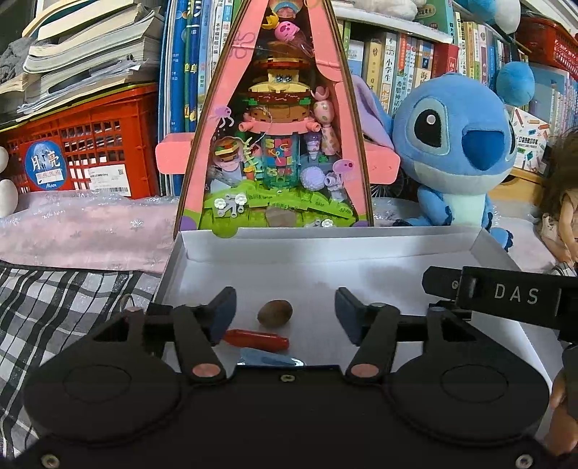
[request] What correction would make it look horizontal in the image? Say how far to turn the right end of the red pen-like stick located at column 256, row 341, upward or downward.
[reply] turn it up by 7°
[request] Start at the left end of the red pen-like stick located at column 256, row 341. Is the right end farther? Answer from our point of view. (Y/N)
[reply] N
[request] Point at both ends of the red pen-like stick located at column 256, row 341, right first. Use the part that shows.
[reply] column 289, row 344 and column 224, row 336
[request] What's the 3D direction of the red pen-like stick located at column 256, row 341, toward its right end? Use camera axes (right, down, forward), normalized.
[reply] x=0.99, y=0.06, z=-0.10
